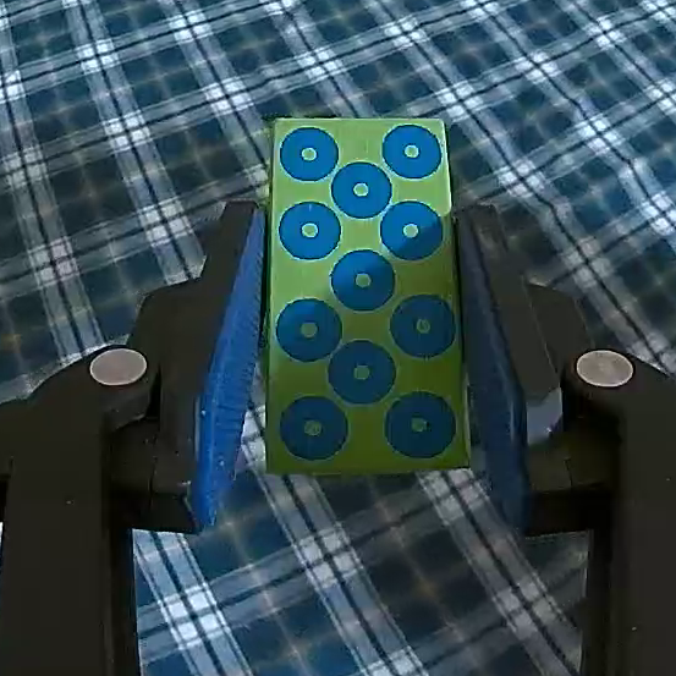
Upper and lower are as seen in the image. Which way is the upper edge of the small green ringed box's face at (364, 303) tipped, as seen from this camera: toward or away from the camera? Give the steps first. Normal (right, down, forward): [0.01, -0.14, -0.99]
Result: Away.
